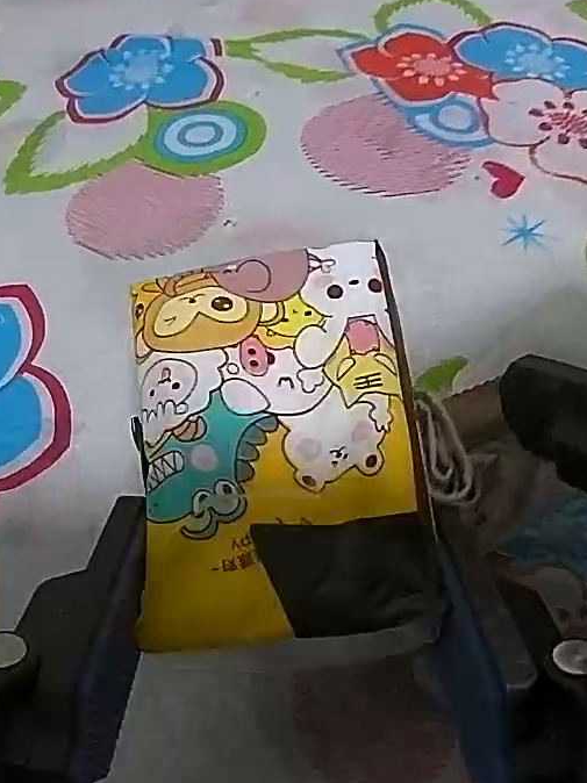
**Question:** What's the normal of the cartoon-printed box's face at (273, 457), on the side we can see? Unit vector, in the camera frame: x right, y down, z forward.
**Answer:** x=-0.02, y=-0.50, z=-0.87

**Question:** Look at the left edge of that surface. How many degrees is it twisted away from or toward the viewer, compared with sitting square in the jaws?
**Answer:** Away by 3°

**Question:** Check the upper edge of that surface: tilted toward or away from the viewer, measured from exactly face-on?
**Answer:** Away

